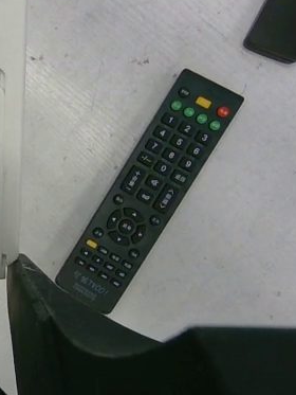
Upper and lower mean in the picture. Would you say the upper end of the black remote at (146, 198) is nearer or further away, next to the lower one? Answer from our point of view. further away
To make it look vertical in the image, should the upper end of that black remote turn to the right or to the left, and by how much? turn it left by 32°
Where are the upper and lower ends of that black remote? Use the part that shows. (219, 82) and (81, 300)
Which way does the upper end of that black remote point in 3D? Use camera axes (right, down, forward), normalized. [0.50, -0.85, 0.14]
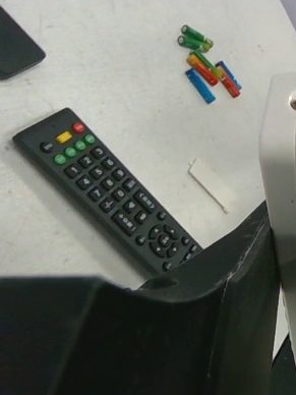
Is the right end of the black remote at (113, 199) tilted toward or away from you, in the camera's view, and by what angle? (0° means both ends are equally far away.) away by 6°
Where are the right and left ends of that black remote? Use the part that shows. (183, 268) and (36, 121)
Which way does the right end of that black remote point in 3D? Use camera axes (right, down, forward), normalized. [0.66, 0.74, 0.14]
